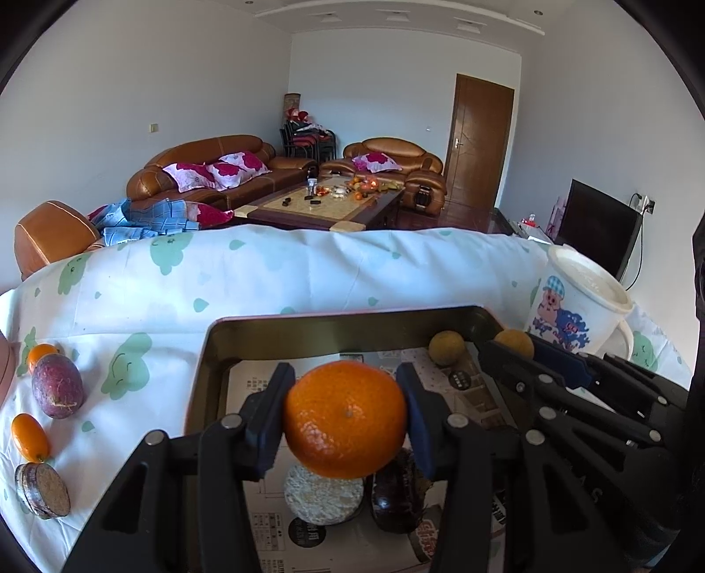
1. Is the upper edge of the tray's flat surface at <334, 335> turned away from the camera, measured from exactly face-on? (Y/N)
N
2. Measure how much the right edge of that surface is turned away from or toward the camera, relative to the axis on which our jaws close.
10 deg away.
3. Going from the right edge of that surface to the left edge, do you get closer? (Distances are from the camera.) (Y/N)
Y
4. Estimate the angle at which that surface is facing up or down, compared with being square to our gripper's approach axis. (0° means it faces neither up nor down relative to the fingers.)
28 deg down.
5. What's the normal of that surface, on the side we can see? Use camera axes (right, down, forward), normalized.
(0.19, 0.64, -0.75)
